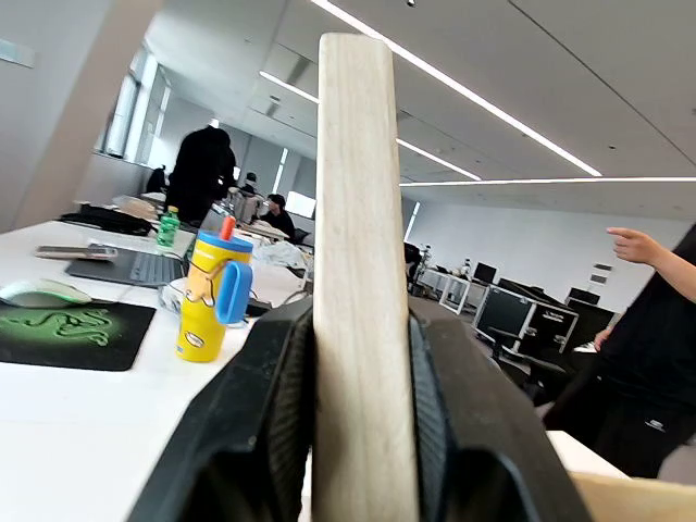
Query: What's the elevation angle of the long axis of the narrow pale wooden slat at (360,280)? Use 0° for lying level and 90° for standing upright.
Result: 55°
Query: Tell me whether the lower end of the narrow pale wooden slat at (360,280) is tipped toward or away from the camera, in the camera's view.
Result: toward
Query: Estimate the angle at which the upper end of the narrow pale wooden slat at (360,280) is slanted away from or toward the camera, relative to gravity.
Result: away by 31°
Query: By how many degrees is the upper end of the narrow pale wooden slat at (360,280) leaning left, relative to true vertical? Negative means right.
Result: 18
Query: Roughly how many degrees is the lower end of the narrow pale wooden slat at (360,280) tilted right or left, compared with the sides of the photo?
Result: right by 1°
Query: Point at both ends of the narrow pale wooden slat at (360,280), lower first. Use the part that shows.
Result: (366,521) and (354,33)
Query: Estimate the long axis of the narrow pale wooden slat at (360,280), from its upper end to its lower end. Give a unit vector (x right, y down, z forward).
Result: (0.01, 0.91, -0.41)
